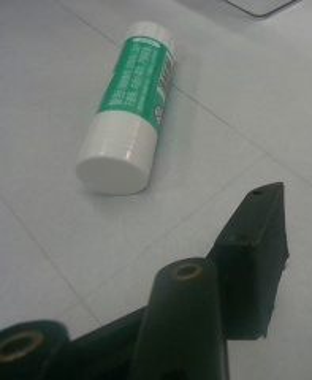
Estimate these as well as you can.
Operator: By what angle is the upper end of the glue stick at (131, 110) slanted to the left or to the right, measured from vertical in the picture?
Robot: right by 18°
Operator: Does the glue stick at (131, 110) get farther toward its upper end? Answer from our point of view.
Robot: yes
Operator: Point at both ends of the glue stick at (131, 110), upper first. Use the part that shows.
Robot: (159, 26) and (104, 193)
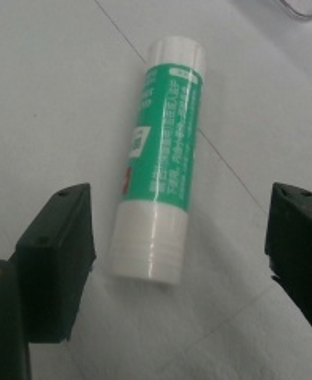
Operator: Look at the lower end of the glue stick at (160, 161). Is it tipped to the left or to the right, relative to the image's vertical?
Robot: left
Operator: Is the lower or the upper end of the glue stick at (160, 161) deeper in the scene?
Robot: upper
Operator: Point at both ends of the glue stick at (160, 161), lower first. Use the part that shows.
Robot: (143, 279) and (177, 36)
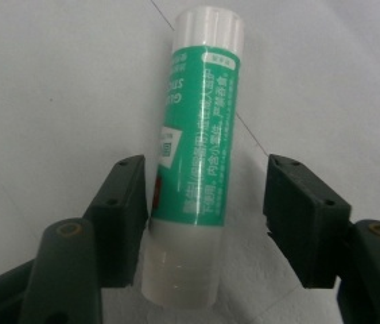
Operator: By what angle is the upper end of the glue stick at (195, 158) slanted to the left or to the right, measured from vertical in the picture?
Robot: right by 7°
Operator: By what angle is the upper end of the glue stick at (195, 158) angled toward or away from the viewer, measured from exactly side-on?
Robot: away by 6°
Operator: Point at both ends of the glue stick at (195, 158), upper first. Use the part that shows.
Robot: (213, 7) and (177, 308)
